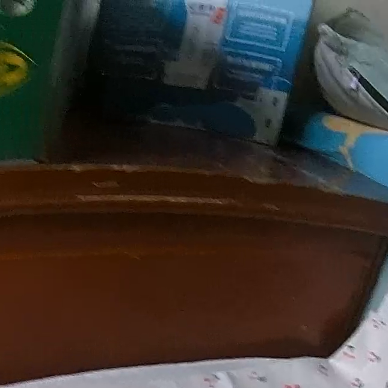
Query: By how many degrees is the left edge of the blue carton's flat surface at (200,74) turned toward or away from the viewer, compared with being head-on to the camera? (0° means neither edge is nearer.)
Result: 7 degrees away
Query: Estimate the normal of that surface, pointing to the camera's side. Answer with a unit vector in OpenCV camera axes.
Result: [-0.13, 0.23, -0.96]
